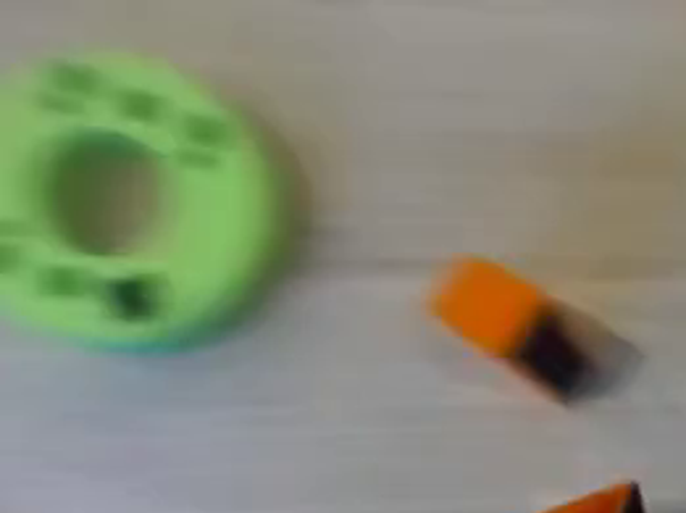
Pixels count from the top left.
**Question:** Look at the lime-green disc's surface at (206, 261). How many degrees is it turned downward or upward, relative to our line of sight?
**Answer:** 14 degrees up.

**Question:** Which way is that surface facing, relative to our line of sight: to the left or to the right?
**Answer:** Left.

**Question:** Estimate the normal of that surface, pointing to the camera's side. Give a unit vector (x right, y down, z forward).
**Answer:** x=-0.33, y=-0.24, z=-0.91

